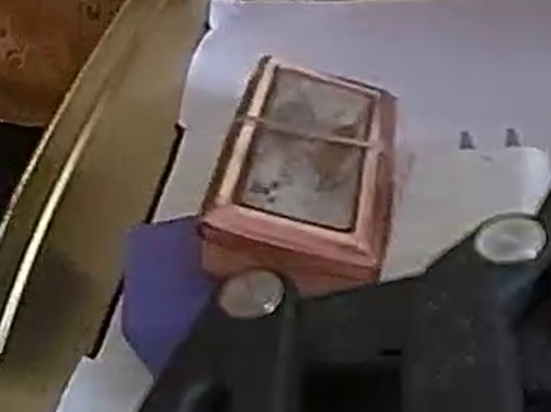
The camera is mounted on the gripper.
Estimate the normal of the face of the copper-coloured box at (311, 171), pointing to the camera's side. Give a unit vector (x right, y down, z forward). x=0.07, y=-0.74, z=-0.67
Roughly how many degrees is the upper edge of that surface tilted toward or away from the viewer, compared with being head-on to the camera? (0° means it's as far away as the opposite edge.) 50° away from the viewer
